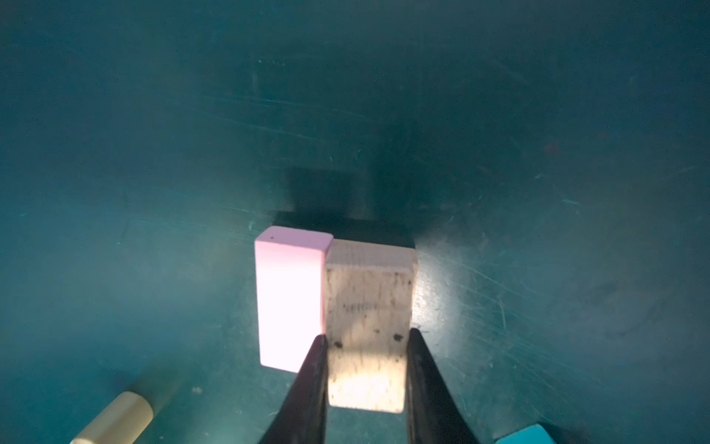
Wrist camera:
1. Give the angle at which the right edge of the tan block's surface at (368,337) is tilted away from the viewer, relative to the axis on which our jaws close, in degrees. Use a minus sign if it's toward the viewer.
-4
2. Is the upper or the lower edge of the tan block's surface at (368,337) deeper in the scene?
lower
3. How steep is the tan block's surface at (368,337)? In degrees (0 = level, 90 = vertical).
8 degrees
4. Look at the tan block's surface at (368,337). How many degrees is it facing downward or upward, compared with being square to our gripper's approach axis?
16 degrees up
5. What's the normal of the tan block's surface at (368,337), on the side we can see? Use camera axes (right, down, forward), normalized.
(-0.06, 0.25, -0.97)
